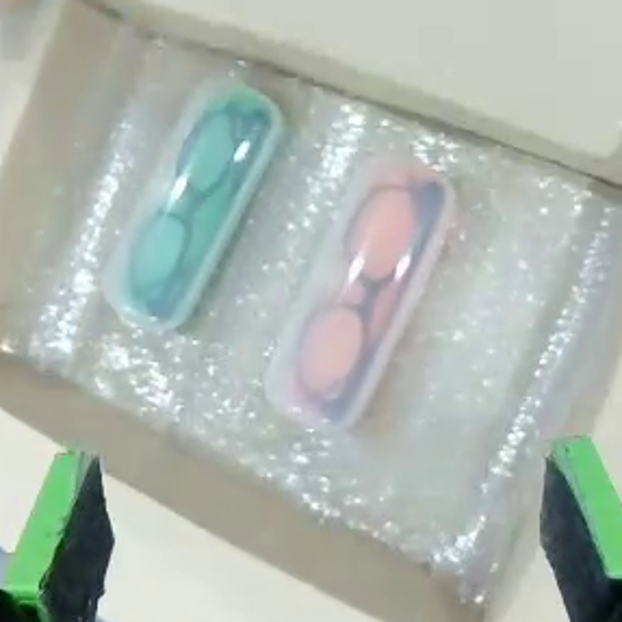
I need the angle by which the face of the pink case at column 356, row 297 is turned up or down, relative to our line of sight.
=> up by 1 degree
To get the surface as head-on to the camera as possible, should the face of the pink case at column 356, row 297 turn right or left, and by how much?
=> turn it right by 15 degrees
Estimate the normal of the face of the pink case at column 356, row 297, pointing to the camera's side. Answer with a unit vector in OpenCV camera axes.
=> x=-0.31, y=0.00, z=-0.95
